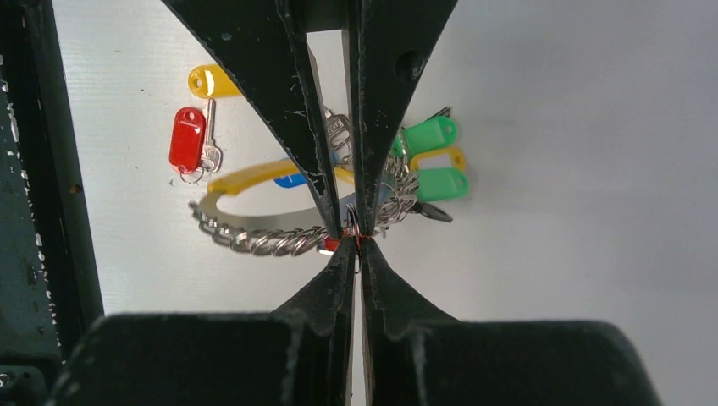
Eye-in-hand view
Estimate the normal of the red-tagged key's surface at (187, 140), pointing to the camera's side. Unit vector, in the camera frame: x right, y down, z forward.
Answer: x=-0.03, y=0.23, z=-0.97
